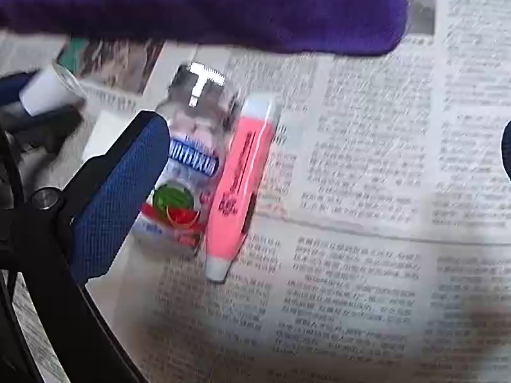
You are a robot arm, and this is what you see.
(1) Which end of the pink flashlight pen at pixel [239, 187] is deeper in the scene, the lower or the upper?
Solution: Upper.
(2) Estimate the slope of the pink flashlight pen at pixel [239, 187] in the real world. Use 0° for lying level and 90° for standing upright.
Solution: 2°.
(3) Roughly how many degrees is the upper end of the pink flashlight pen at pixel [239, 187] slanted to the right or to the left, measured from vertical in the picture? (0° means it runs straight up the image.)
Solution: 15° right.
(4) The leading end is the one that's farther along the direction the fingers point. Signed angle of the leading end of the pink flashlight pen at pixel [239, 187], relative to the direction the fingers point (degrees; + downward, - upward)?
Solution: -38
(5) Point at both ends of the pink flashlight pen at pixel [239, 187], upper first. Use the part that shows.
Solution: [264, 92] and [215, 282]
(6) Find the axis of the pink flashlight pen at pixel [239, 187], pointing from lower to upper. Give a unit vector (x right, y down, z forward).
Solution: x=0.25, y=-0.96, z=0.14
